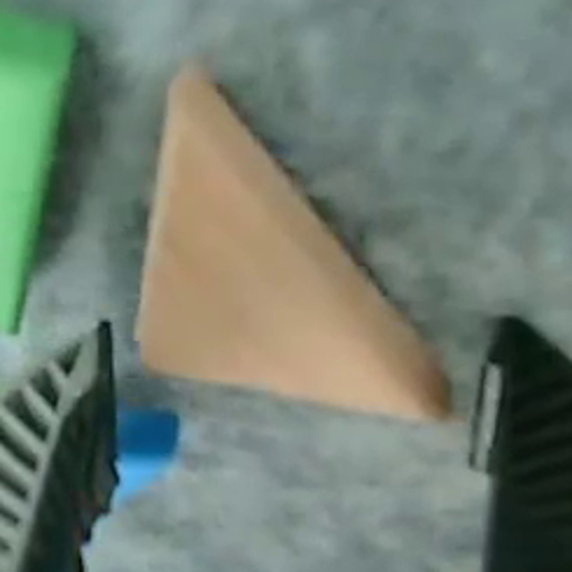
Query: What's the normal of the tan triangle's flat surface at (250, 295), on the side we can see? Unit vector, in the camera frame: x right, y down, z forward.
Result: (-0.10, 0.68, -0.72)
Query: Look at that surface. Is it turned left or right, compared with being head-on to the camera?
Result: Left
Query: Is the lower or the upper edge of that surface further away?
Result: The lower edge
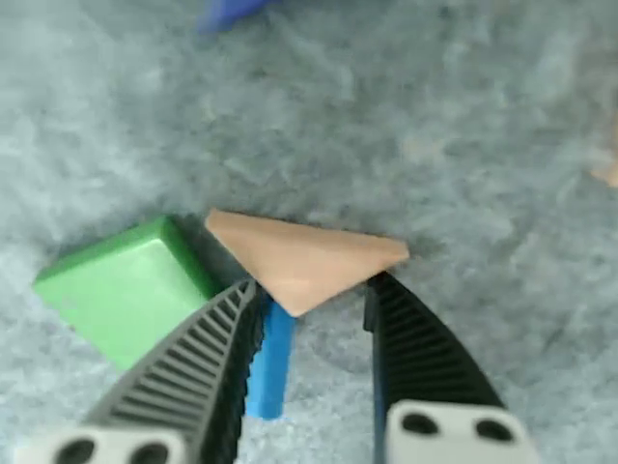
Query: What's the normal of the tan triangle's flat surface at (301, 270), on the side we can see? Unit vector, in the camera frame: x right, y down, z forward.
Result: (0.08, 0.51, -0.86)
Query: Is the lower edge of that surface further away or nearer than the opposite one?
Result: Further away
